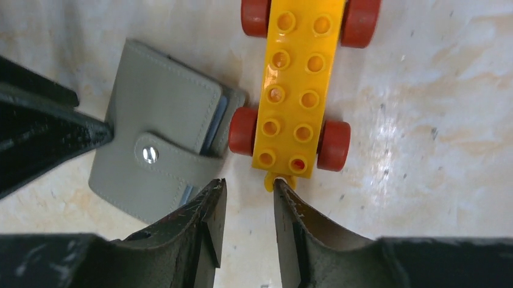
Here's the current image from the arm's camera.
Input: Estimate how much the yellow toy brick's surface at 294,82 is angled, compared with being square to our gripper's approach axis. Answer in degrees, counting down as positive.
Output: -35
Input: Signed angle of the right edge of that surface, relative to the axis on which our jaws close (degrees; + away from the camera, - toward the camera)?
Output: -12
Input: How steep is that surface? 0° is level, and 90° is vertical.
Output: 2°
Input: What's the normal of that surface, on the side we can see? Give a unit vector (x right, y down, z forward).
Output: (-0.19, 0.23, -0.95)
